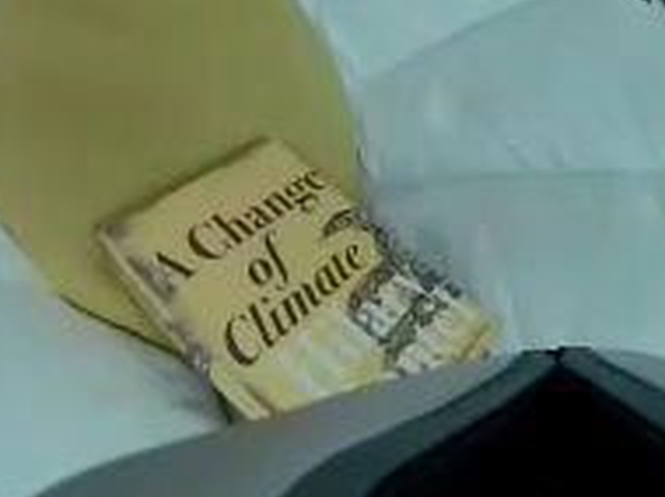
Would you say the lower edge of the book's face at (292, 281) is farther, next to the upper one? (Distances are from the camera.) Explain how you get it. Normal (right, down, forward): (0.14, -0.52, -0.84)
Result: no
